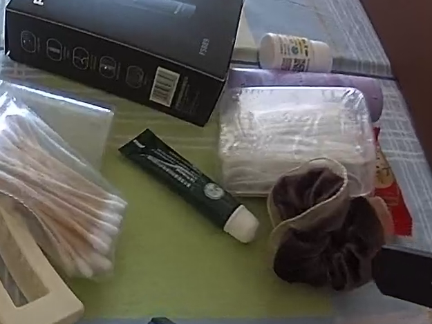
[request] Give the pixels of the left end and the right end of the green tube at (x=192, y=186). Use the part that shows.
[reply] (x=127, y=135) and (x=255, y=238)
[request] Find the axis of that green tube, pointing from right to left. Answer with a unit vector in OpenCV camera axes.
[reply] [-0.77, -0.56, 0.29]
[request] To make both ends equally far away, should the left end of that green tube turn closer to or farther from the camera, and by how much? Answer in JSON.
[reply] {"turn": "closer", "degrees": 18}
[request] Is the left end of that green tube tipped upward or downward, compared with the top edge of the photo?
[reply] Up
